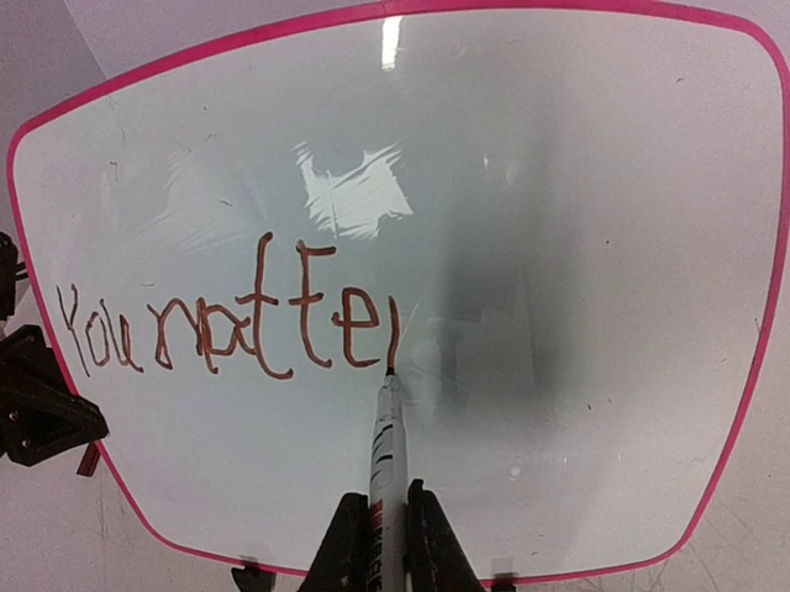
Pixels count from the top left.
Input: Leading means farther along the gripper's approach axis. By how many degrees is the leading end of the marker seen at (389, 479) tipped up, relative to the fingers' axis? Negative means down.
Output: -17
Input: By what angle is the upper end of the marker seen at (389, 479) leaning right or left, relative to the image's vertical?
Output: left by 1°
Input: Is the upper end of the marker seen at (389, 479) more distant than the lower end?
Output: yes
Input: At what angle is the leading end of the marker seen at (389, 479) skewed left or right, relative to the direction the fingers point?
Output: 0°
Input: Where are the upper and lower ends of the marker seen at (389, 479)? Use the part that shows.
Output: (388, 368) and (391, 591)
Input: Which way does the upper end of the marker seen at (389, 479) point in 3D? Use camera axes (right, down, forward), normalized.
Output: [-0.02, -0.16, 0.99]
